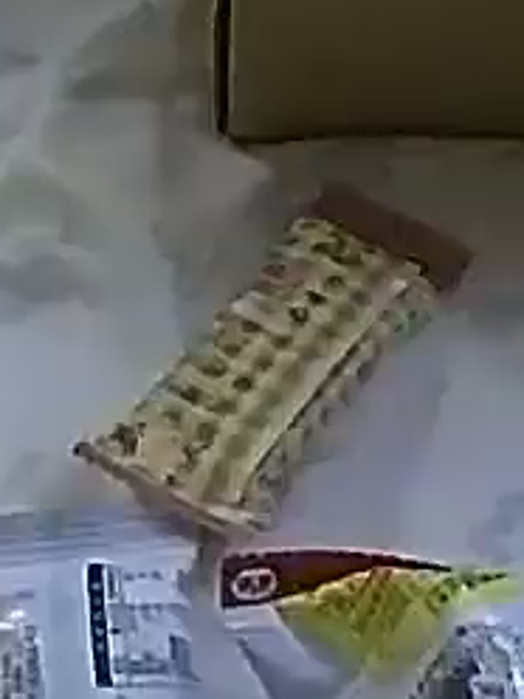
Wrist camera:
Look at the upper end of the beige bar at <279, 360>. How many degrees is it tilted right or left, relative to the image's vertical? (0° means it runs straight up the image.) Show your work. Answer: Ends: upper <411, 199>; lower <147, 519>
Result: Right by 40°
